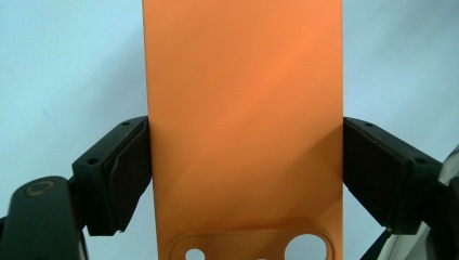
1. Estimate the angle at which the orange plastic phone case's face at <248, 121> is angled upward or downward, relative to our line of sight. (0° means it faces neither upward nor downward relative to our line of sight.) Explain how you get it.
Normal (right, down, forward): [0.02, 0.07, -1.00]
Result: 2 degrees down
